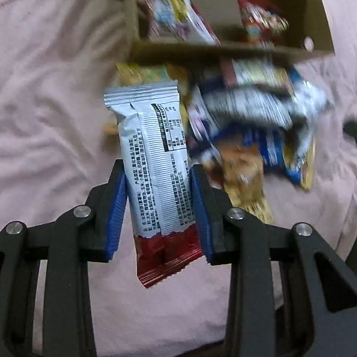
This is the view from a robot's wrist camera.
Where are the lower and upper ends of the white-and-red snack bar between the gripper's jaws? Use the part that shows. x=171, y=285 and x=145, y=83
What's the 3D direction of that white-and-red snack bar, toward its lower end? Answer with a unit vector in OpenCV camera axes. [0.14, 0.99, 0.03]
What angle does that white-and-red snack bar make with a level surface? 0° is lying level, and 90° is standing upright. 7 deg.
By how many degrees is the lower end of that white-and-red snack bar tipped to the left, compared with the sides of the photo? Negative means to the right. -7
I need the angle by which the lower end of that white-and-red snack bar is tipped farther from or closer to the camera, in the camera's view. 3 deg farther.
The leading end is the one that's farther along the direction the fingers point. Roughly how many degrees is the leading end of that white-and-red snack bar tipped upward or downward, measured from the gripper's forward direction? 59 deg up.
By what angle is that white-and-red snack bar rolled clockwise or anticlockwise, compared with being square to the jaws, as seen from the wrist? 9 deg anticlockwise.
